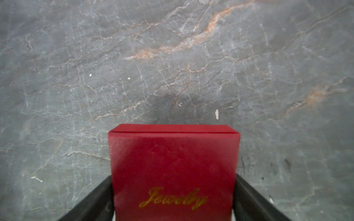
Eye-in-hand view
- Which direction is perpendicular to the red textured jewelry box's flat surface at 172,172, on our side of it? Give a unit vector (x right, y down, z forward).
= x=0.04, y=0.15, z=-0.99
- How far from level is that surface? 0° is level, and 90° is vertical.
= 16 degrees
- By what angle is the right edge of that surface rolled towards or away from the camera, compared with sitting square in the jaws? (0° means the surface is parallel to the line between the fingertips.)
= away by 1 degree
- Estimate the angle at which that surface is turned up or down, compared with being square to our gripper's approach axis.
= up by 18 degrees
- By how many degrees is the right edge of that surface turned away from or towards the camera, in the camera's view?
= 0 degrees
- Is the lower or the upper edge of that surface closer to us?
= upper
